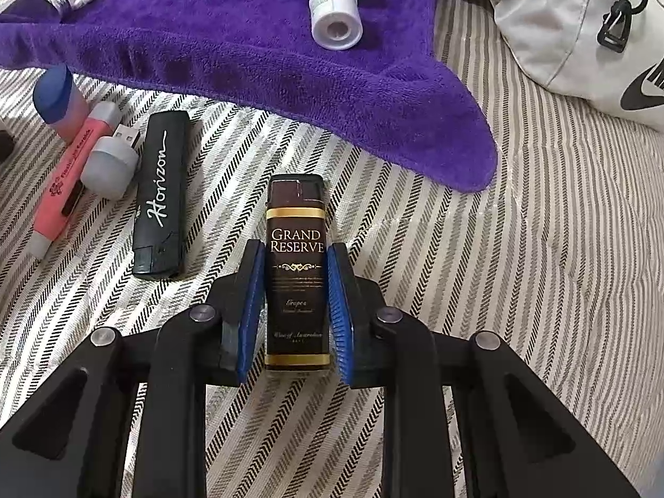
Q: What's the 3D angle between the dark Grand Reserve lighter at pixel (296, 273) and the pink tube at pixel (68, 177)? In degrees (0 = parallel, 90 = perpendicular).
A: 12 deg
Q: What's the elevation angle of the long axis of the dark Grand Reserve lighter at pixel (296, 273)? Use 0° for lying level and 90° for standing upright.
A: 4 deg
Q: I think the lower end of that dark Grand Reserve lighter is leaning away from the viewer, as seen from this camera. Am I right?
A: no
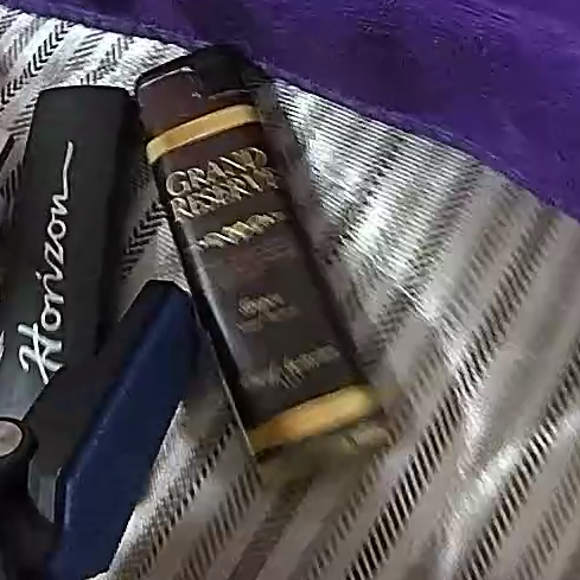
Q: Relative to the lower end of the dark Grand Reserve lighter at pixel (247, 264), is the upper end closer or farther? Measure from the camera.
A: farther
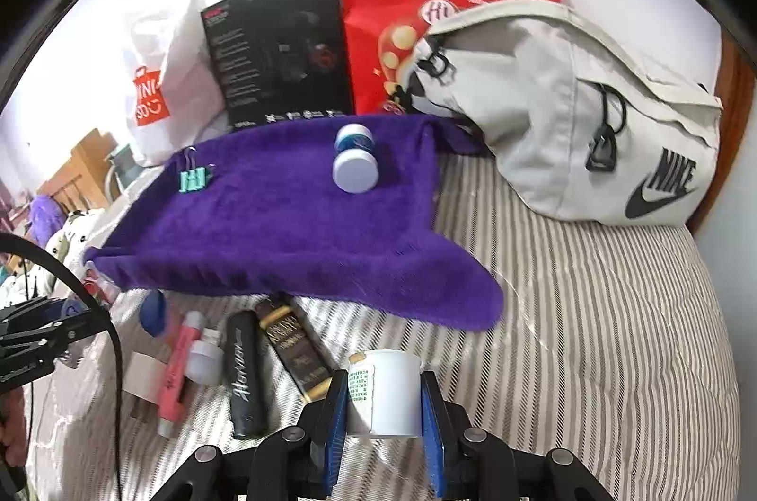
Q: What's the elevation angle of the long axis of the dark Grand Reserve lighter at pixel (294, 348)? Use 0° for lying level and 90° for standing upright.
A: 0 deg
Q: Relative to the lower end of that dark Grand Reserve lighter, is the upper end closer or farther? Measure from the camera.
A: farther
